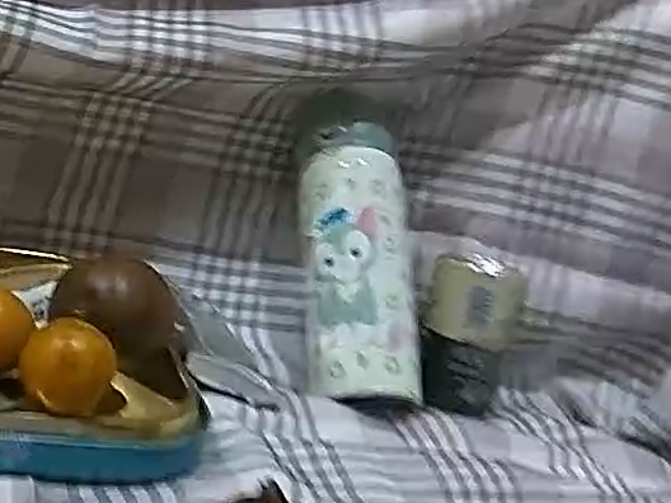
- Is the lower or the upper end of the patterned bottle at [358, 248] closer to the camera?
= Lower
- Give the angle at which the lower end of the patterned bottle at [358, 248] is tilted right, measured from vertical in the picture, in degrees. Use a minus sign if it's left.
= 5
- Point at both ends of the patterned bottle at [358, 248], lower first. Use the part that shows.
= [368, 405] and [342, 92]
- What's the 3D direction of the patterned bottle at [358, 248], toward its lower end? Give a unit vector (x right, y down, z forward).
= x=0.05, y=0.91, z=-0.40
